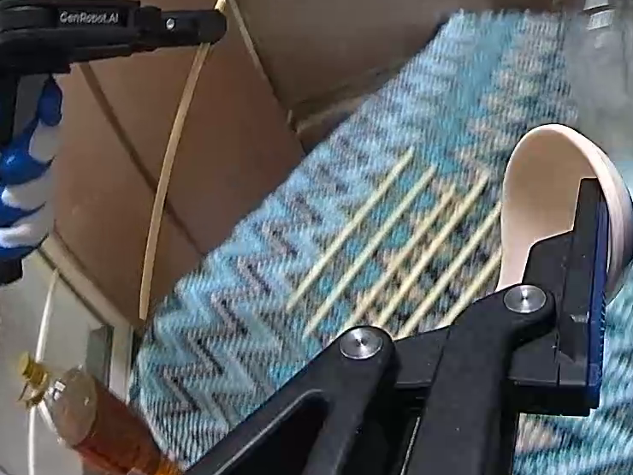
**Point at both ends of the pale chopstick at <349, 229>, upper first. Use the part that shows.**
<415, 150> and <286, 308>

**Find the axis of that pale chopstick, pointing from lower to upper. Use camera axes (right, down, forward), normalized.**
x=0.64, y=-0.72, z=0.27

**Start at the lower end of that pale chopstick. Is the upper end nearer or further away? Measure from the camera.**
Further away.

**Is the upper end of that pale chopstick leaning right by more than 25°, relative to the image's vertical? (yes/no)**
Yes.

